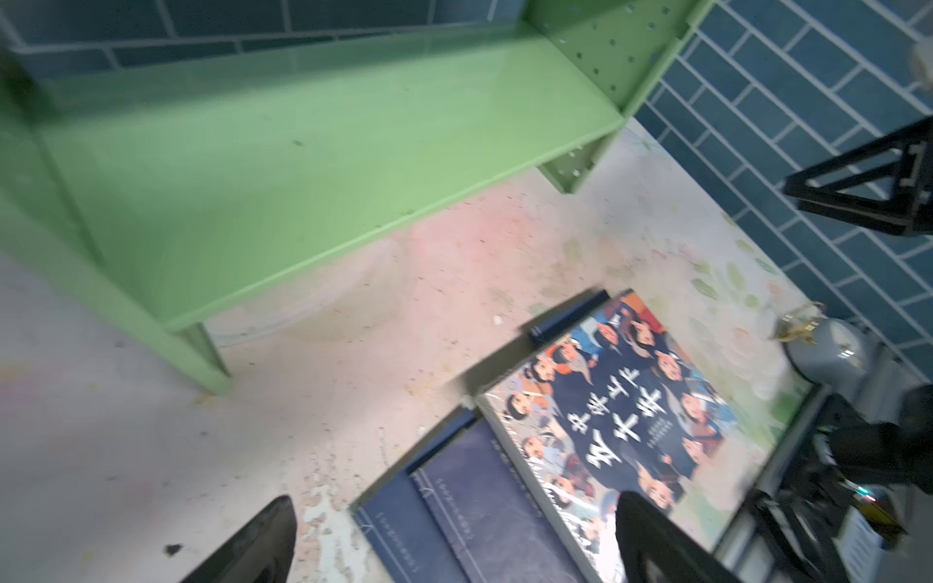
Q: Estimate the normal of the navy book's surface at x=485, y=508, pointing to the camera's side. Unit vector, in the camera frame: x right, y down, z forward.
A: (0.26, -0.52, -0.82)
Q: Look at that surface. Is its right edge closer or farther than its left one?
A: farther
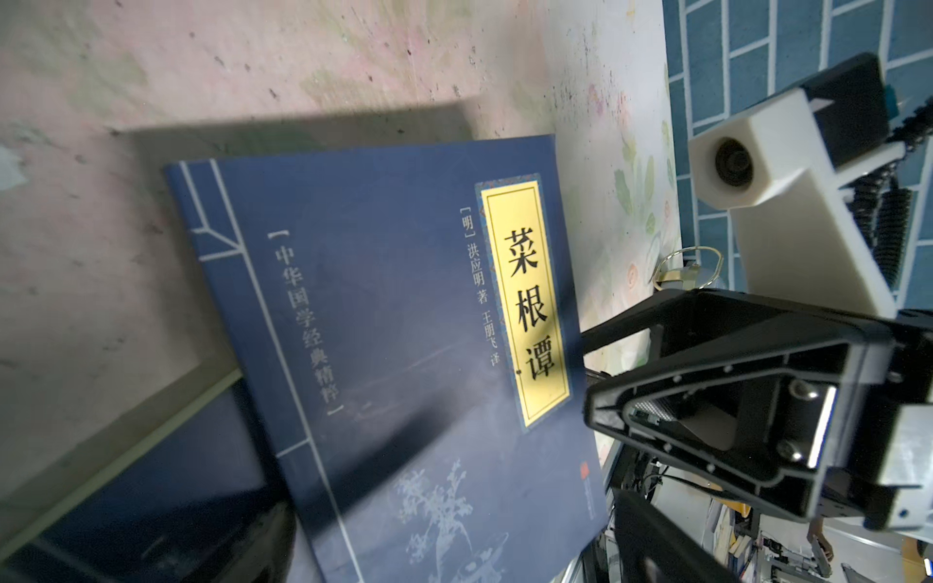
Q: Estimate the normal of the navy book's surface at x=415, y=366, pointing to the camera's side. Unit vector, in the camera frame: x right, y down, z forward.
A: (0.60, -0.04, -0.80)
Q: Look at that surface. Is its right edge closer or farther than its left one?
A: farther
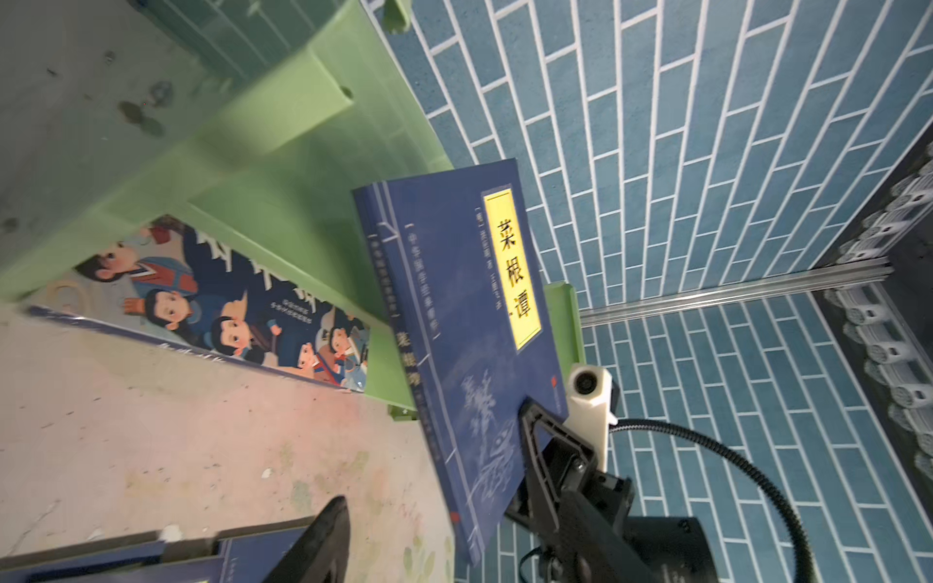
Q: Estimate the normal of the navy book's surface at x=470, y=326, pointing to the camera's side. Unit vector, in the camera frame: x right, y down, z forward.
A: (0.79, -0.08, -0.60)
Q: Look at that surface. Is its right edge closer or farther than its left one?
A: farther
